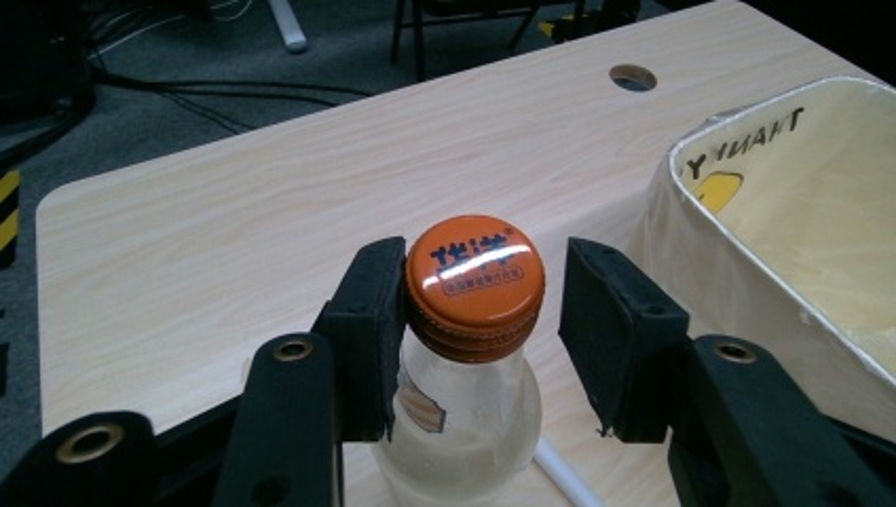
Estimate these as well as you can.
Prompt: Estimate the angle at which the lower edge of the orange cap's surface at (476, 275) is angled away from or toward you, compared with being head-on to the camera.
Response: 37 degrees toward me

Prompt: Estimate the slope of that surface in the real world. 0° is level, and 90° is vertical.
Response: 4 degrees

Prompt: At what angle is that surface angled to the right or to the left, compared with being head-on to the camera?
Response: 5 degrees to the right

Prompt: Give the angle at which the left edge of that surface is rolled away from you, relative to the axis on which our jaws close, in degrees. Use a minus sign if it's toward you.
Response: -1

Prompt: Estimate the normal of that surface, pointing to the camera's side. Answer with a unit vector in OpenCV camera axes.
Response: (0.02, -0.63, -0.77)

